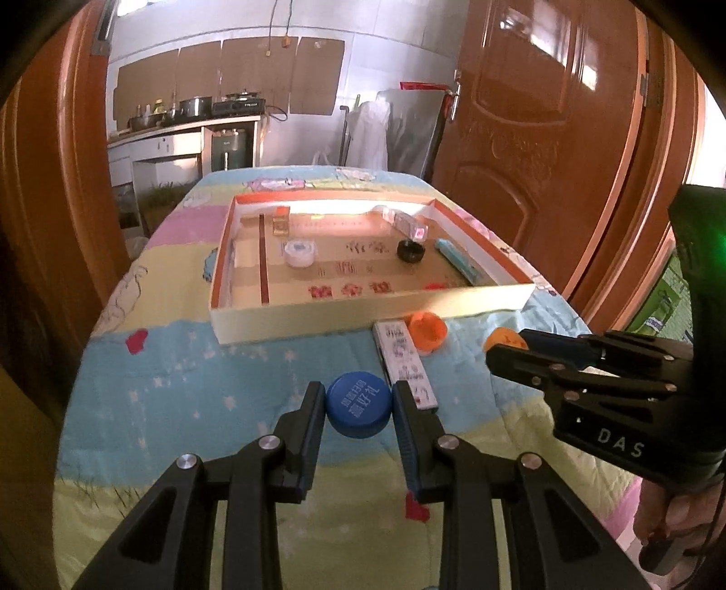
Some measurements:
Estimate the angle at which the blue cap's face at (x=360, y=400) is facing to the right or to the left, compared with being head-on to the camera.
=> 0 degrees
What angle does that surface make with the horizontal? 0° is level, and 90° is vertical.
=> 11 degrees
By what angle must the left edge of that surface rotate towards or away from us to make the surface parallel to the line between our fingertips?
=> Turn it 1 degree towards us
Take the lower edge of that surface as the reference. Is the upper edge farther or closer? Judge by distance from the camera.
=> Farther
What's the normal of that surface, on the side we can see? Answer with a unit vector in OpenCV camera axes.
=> (0.01, -0.71, -0.71)
